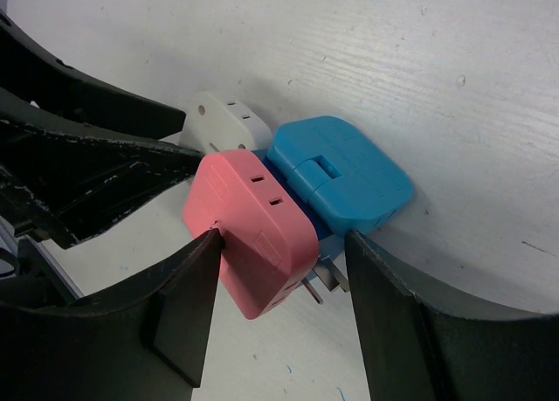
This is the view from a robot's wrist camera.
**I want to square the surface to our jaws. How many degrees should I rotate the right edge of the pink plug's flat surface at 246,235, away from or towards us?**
turn it 41° away from us

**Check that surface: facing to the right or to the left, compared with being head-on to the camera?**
to the left

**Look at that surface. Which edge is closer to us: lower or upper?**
the upper edge

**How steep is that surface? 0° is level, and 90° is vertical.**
8°

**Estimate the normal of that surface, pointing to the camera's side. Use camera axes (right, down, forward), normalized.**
x=-0.67, y=0.18, z=-0.72

